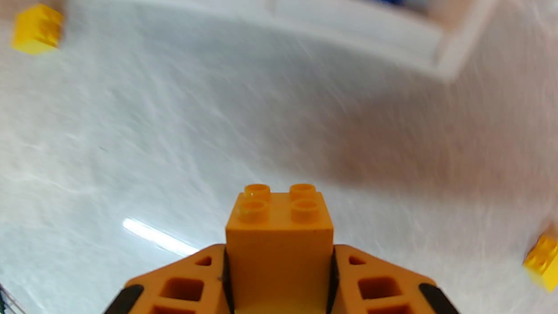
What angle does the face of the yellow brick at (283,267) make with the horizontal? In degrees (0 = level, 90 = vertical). 7°
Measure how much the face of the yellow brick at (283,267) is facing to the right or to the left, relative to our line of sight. right by 3°
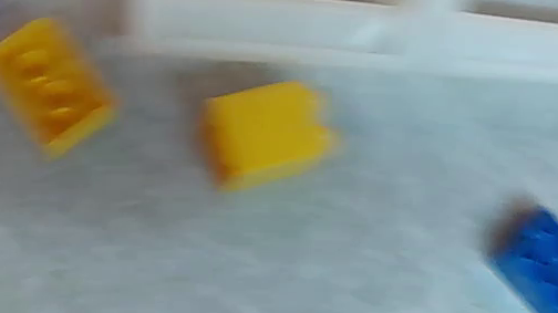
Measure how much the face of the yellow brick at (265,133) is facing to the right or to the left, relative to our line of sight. right by 13°
